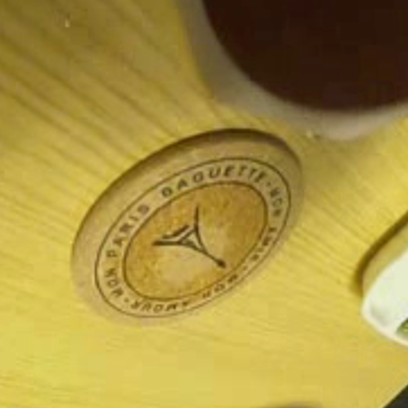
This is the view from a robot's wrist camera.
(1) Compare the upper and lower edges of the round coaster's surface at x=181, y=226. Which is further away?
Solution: Lower.
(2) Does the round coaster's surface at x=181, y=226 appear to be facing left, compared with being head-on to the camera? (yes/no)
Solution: No.
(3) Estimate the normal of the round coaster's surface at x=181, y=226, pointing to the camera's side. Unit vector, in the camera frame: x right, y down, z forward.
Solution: x=0.52, y=0.59, z=-0.62
